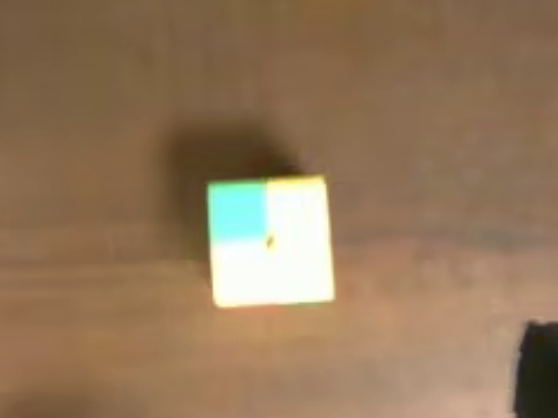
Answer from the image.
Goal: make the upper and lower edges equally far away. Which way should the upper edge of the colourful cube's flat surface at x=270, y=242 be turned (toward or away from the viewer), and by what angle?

Turn it 1 deg toward the viewer

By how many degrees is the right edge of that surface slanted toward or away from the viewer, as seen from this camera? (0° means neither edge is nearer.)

0 deg

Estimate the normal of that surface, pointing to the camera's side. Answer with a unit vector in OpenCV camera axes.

x=0.00, y=-0.05, z=-1.00

